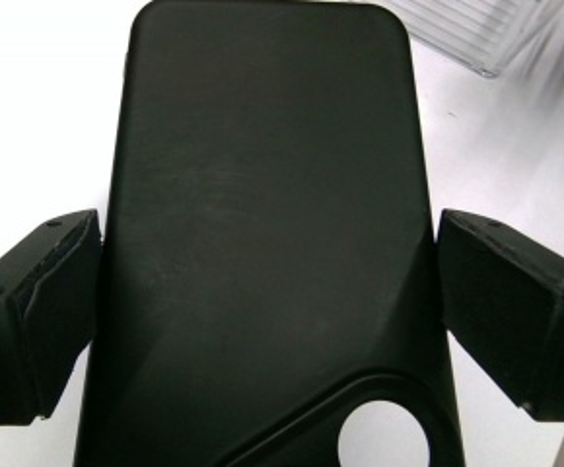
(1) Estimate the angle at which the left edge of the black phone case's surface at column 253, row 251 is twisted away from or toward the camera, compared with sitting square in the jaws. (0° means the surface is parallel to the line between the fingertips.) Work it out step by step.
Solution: Normal (right, down, forward): (0.09, -0.32, -0.94)
Line between the fingertips: (1.00, 0.00, 0.10)
Result: 0 deg
